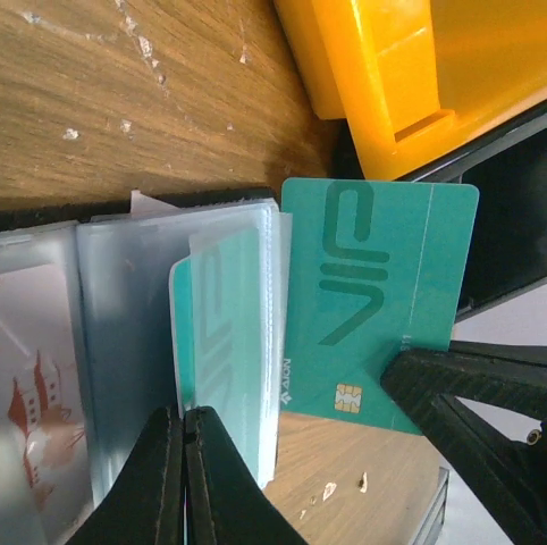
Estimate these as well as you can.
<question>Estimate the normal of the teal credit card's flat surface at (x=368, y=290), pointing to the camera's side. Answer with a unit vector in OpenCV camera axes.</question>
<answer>[-0.22, 0.35, -0.91]</answer>
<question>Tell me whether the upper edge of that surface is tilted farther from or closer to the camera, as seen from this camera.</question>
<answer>Closer</answer>
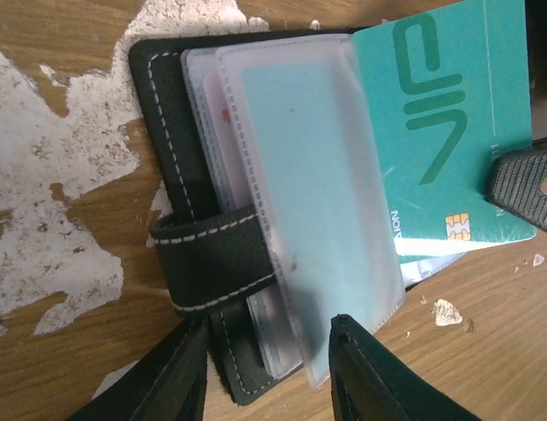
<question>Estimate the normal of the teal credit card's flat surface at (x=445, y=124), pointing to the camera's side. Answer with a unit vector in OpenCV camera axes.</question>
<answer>[-0.01, 0.25, -0.97]</answer>
